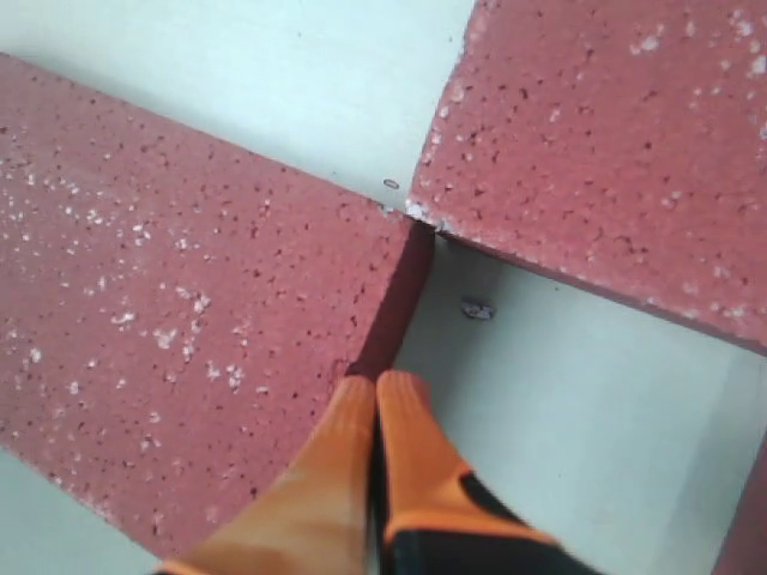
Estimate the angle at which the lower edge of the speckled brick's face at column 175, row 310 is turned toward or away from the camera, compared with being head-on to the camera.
5 degrees toward

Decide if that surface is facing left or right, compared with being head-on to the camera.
left

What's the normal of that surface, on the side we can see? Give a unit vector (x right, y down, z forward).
[-0.28, -0.11, -0.95]

